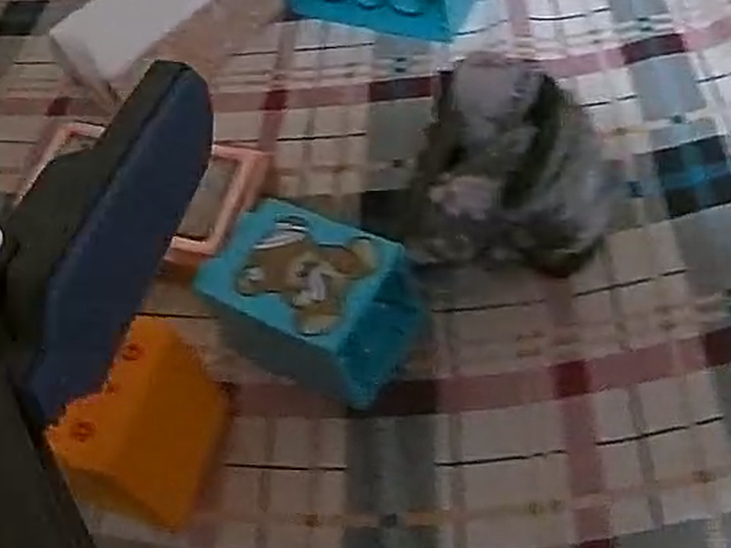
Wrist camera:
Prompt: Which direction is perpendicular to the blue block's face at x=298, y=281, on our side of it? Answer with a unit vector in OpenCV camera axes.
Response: x=-0.21, y=-0.54, z=-0.82

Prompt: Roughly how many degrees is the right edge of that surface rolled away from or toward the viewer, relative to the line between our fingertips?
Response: 7 degrees toward the viewer

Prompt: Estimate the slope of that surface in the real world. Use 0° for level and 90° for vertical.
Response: 2 degrees

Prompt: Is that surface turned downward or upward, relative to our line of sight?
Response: upward

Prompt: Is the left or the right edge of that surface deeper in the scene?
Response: the left edge

